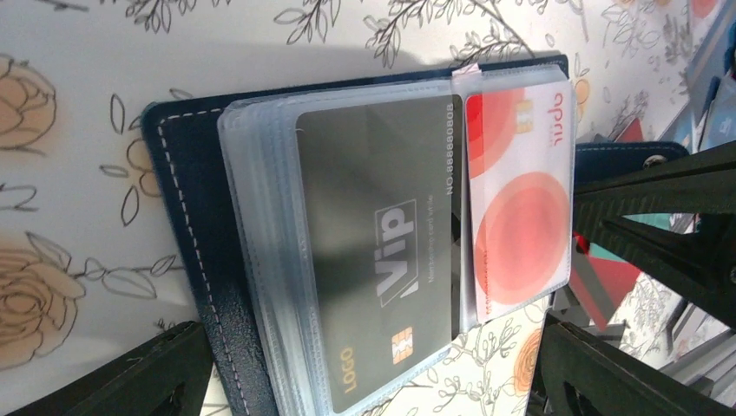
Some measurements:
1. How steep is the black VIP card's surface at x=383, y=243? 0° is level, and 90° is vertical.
4°
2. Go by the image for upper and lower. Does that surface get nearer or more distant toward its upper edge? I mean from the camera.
nearer
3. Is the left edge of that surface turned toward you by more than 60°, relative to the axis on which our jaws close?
no
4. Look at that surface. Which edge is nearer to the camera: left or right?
the left edge
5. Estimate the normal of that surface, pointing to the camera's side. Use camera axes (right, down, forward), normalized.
(0.59, 0.23, -0.77)
